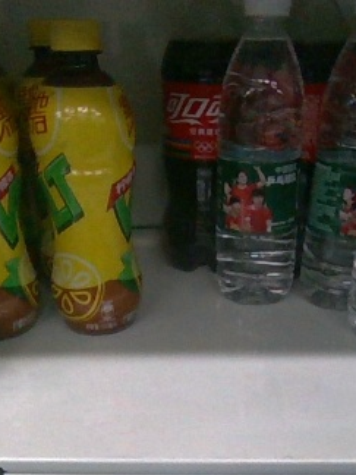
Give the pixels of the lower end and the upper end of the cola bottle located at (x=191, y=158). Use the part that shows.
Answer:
(x=189, y=270) and (x=193, y=32)
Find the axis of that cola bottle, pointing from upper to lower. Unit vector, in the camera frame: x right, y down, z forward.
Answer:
x=-0.01, y=0.93, z=0.36
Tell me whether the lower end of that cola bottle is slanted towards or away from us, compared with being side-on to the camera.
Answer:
Away
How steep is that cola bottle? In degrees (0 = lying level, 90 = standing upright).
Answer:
88 deg
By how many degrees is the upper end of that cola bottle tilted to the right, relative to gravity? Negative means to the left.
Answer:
1
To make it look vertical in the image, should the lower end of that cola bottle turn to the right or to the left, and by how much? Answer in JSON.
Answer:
{"turn": "right", "degrees": 1}
